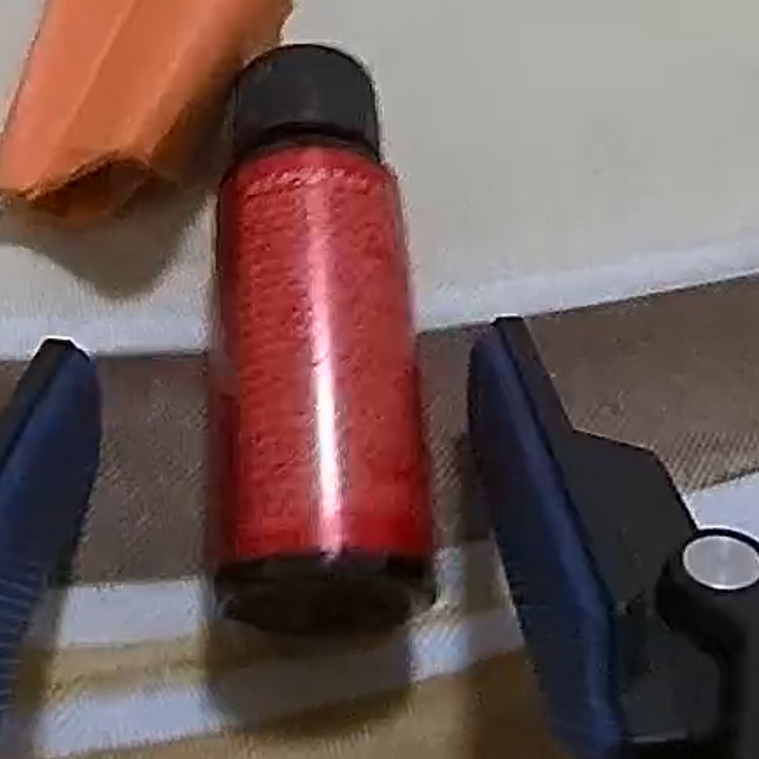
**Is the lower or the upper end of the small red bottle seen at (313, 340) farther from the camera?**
The upper end.

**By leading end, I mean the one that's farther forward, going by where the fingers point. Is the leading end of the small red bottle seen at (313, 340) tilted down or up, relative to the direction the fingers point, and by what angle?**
33° up.

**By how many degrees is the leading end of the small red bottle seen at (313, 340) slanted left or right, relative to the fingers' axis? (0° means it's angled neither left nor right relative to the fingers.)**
1° right.

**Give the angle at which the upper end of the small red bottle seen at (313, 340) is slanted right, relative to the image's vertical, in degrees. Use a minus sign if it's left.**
-1

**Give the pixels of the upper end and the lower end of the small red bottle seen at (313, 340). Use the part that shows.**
(306, 43) and (317, 634)

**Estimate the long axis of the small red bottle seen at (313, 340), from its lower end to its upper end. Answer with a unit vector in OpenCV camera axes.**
(-0.05, -0.90, 0.44)

